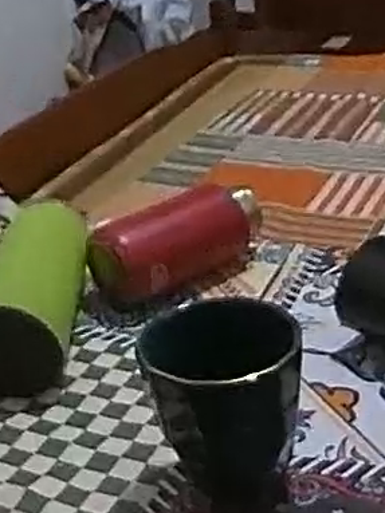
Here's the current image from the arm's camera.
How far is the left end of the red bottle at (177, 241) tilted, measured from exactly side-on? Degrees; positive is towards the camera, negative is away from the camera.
29

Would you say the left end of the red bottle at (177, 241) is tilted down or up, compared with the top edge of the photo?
down

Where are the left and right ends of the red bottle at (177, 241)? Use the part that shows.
(93, 275) and (260, 206)

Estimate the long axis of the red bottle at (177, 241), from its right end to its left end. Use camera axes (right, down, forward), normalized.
[-0.80, 0.36, -0.48]

